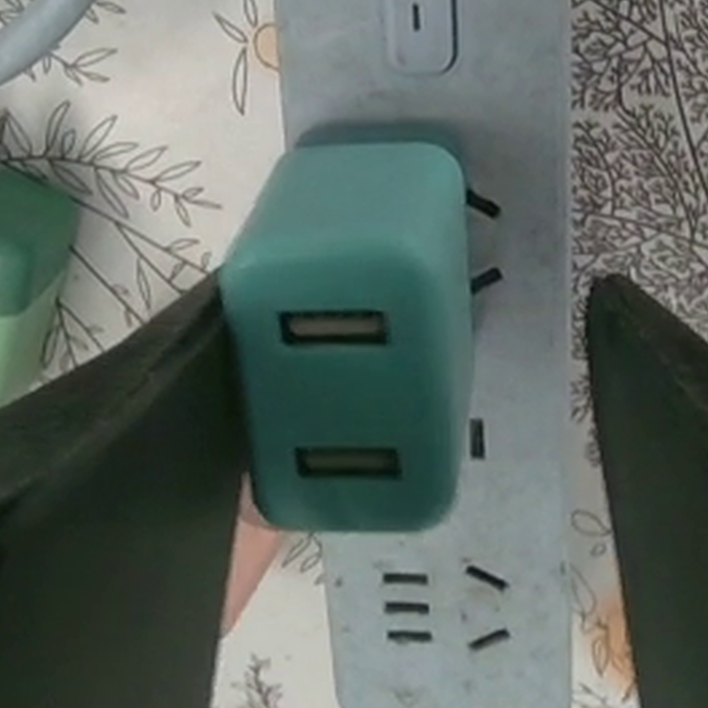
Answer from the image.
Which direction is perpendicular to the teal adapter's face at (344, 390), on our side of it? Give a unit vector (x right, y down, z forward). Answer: [-0.12, 0.48, -0.87]
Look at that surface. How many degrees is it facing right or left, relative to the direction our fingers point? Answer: 3° left
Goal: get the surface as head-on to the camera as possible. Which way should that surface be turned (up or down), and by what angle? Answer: Turn it 31° up
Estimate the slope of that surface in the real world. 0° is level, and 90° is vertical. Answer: 0°
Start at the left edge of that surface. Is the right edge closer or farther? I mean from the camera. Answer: Closer
